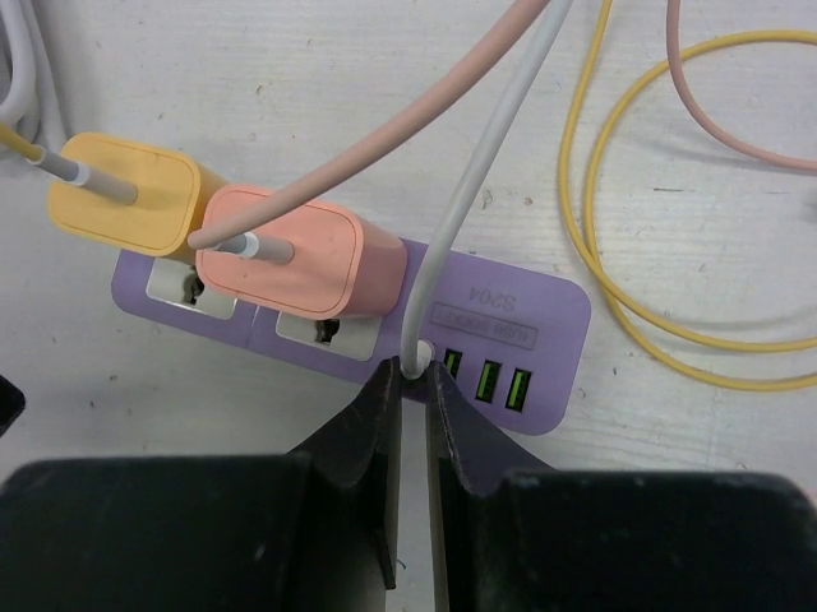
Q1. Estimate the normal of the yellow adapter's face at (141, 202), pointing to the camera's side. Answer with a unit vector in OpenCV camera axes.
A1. (-0.17, -0.01, -0.99)

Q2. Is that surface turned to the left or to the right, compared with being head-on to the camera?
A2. left

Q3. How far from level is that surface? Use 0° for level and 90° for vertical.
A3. 1°

